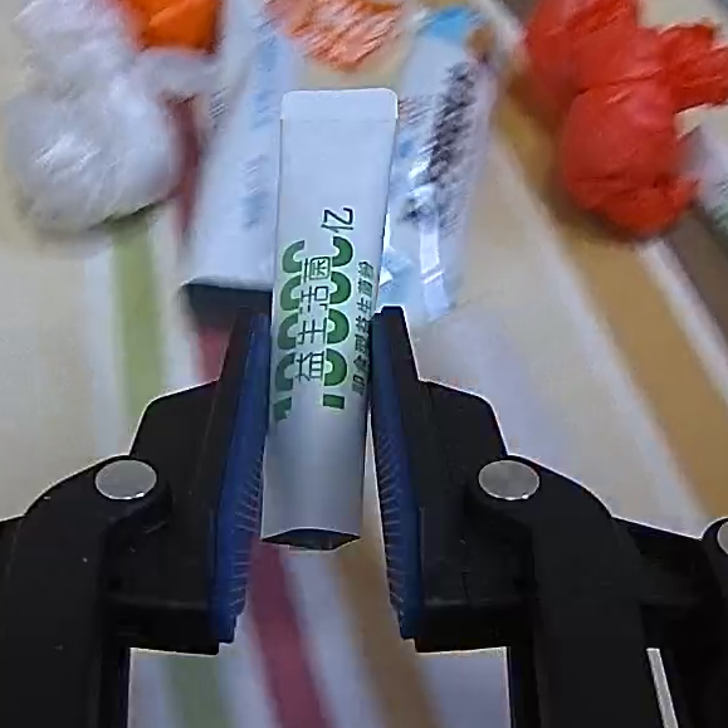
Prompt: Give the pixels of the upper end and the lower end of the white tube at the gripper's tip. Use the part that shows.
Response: (340, 86) and (308, 548)

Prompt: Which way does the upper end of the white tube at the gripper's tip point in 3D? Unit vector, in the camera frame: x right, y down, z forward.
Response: (0.04, -0.96, 0.27)

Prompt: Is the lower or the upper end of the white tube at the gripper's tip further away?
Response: the upper end

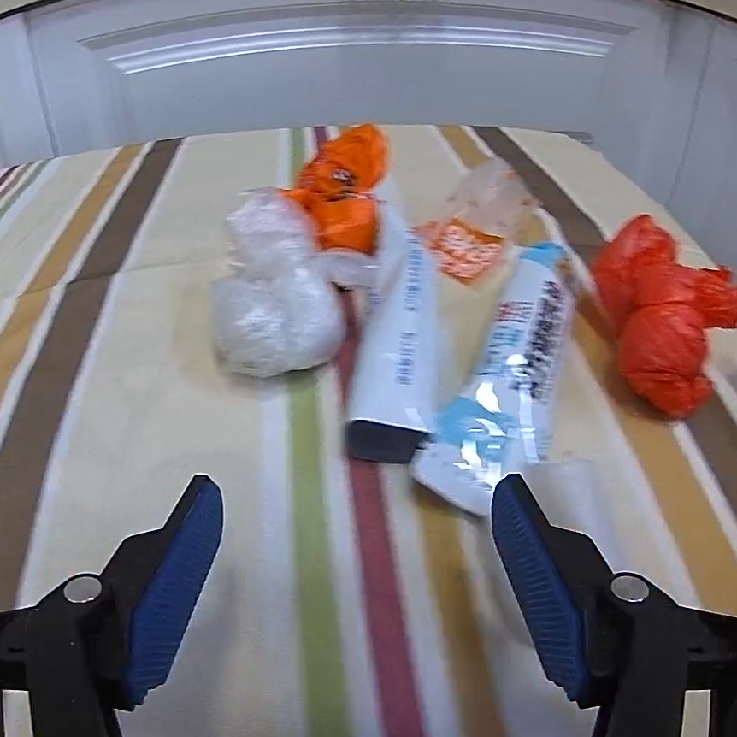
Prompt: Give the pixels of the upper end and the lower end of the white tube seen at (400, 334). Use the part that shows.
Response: (407, 204) and (391, 463)

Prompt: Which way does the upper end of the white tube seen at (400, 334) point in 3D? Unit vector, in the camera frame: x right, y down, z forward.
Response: (0.08, -0.77, 0.63)

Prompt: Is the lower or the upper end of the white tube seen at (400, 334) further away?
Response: the upper end

